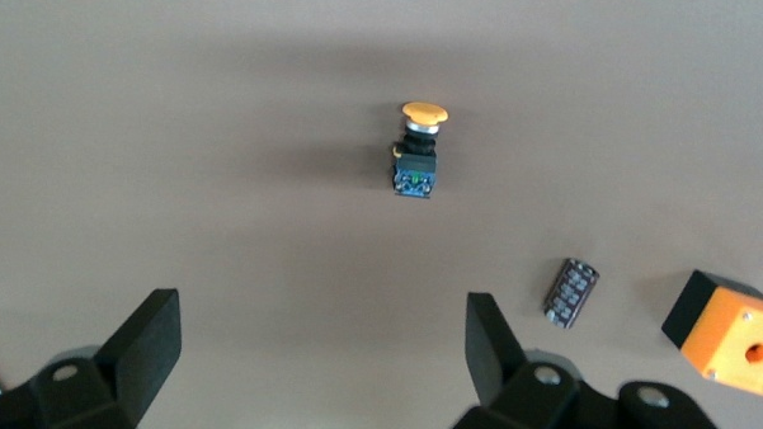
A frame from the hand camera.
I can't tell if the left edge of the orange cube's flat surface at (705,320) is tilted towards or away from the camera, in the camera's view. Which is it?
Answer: away
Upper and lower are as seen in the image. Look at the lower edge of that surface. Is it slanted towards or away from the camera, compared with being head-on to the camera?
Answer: towards
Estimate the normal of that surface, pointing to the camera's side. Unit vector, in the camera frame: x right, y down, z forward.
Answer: [-0.95, -0.26, -0.20]
